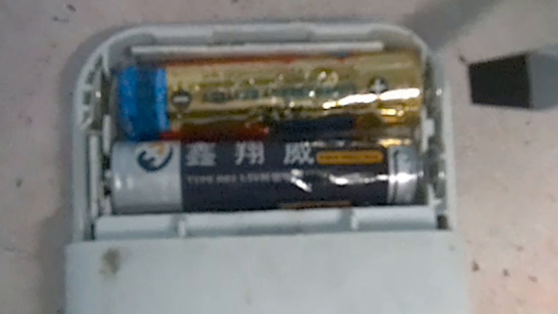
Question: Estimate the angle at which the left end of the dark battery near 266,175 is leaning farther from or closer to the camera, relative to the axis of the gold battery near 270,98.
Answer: 0°

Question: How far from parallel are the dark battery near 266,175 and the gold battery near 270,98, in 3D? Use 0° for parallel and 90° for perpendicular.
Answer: 2°

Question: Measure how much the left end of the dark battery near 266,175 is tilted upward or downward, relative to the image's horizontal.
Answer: 0°

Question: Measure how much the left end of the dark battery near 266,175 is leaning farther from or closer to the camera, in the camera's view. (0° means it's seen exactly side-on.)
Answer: closer to the camera by 2°

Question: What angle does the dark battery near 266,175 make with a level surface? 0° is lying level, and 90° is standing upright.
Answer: 0°

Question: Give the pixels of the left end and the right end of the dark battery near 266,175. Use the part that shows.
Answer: 109,177 and 421,174

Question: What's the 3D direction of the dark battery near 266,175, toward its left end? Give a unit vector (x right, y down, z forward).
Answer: x=-1.00, y=0.00, z=-0.06

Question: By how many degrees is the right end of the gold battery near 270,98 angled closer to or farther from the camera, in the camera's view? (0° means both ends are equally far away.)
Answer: farther from the camera by 3°

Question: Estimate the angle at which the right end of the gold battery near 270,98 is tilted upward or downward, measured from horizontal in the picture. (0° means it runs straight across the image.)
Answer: upward by 2°

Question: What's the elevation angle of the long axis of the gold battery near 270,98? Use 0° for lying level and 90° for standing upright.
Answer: 0°

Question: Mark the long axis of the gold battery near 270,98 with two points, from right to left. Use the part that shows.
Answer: 424,94 and 115,104

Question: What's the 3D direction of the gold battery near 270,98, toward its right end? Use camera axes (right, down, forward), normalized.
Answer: x=1.00, y=-0.03, z=0.06

